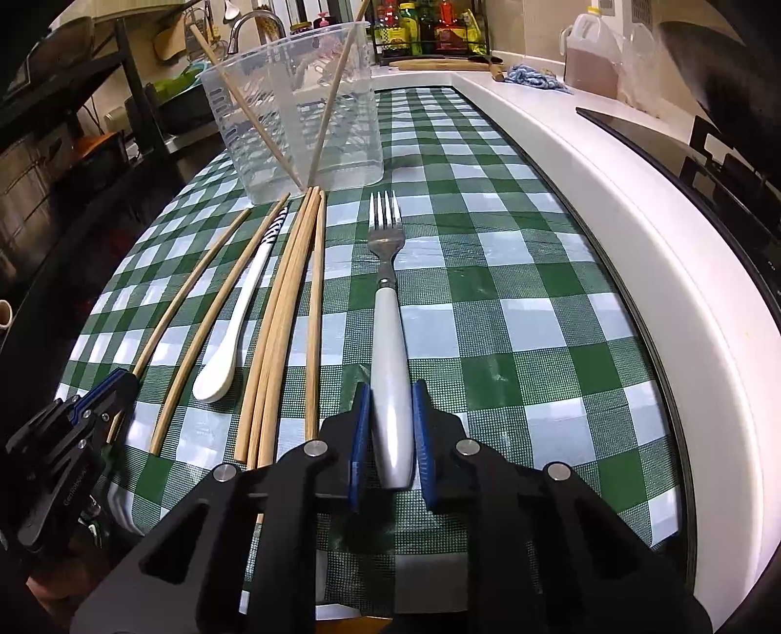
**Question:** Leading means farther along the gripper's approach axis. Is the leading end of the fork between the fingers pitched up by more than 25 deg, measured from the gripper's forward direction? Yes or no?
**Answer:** yes

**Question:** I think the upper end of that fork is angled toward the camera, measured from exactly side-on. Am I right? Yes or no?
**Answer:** no

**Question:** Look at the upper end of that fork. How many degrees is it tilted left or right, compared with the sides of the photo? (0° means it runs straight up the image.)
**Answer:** 3 deg left

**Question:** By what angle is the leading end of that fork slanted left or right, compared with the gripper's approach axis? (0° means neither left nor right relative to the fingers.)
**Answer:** 4 deg left

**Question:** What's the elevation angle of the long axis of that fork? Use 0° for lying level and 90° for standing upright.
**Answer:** 2 deg

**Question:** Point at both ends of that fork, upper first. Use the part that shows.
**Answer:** column 380, row 191 and column 397, row 488

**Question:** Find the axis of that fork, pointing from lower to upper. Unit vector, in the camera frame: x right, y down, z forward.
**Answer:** [-0.05, -0.76, 0.65]

